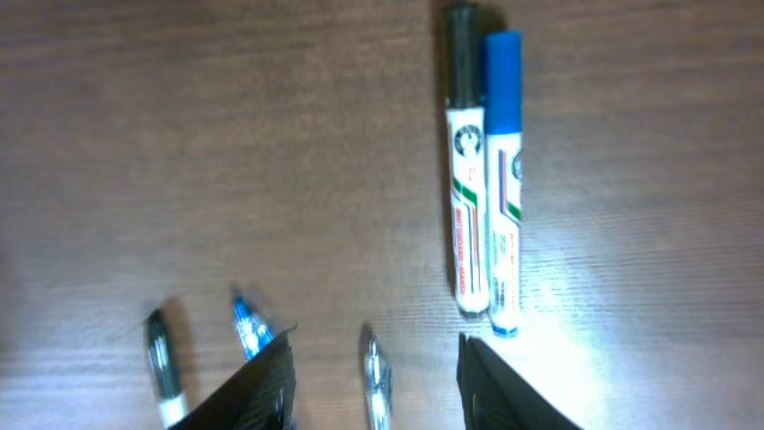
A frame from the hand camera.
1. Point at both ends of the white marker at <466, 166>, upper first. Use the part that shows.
<460, 3> and <471, 317>
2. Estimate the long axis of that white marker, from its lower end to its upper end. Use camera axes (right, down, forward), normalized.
(-0.11, -0.93, -0.35)
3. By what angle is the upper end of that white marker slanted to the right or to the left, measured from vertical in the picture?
2° to the left
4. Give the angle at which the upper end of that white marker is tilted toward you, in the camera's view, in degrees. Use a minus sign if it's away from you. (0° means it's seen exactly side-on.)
17
